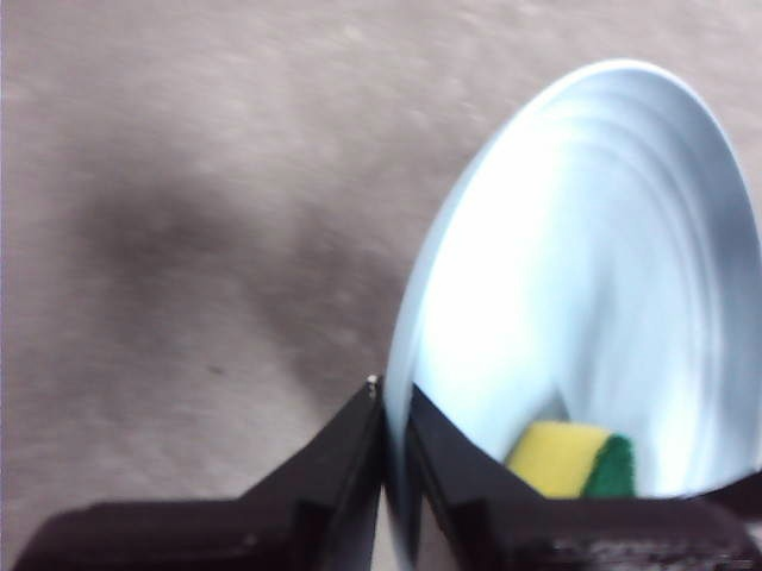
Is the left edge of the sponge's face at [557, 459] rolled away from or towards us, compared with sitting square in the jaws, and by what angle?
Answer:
away by 2°
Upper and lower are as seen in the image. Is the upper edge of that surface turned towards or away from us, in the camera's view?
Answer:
away
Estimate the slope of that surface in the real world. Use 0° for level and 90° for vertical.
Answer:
27°
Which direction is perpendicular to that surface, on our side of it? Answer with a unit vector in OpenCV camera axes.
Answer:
(-0.06, -0.62, -0.78)
